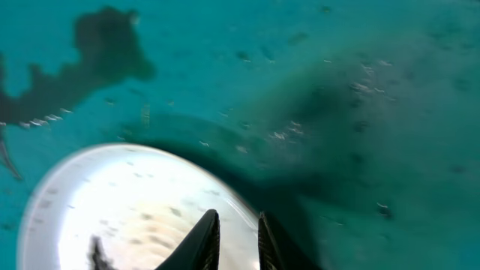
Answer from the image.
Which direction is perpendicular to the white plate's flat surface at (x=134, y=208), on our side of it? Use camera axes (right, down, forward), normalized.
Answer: [-0.25, 0.10, -0.96]
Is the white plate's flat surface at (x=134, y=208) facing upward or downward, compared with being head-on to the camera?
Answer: down
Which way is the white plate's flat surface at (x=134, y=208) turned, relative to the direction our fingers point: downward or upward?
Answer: up
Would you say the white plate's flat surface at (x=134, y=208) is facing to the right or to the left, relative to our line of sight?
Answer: left
